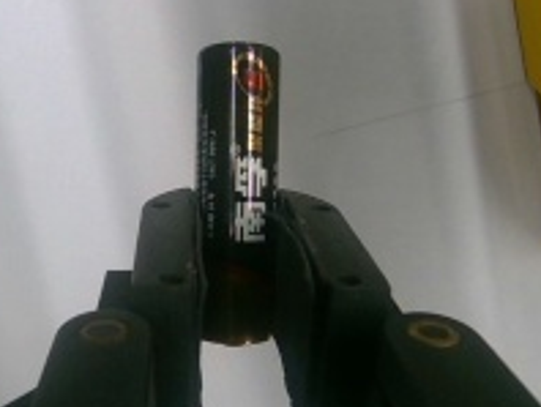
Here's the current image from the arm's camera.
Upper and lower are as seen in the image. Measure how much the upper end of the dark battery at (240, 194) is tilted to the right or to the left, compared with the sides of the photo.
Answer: 1° right
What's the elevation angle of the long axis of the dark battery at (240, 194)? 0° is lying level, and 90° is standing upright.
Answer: 10°
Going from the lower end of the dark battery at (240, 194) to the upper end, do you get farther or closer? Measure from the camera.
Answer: Closer
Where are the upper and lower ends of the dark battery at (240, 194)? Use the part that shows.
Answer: (242, 42) and (237, 342)
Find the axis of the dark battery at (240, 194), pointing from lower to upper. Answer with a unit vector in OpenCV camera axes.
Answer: [0.03, -0.96, -0.26]
